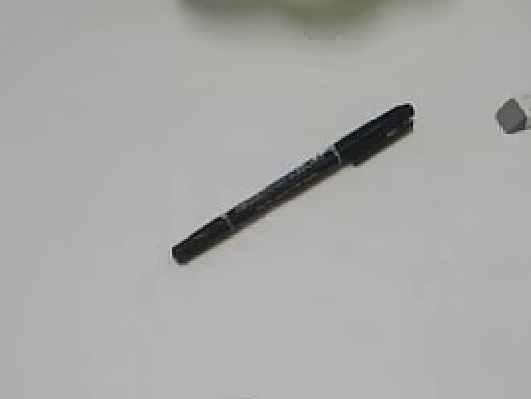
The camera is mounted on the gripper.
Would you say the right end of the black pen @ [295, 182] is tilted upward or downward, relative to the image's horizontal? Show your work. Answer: Ends: right [414, 112]; left [172, 255]
Result: Up
